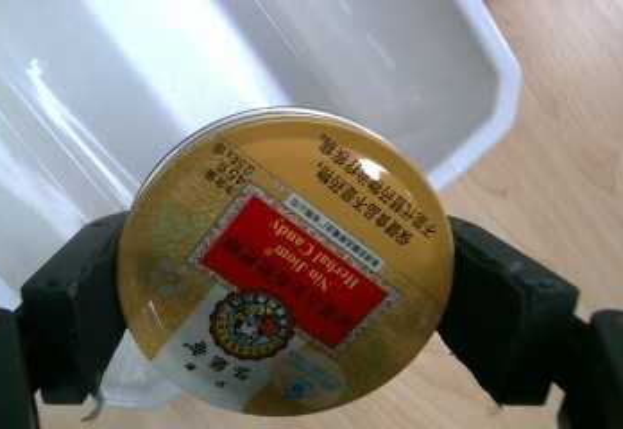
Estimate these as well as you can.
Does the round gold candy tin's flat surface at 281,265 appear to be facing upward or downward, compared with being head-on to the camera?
down
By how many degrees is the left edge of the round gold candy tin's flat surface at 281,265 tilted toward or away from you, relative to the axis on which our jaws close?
0 deg
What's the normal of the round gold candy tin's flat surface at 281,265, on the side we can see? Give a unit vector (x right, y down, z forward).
(0.16, 0.24, -0.96)
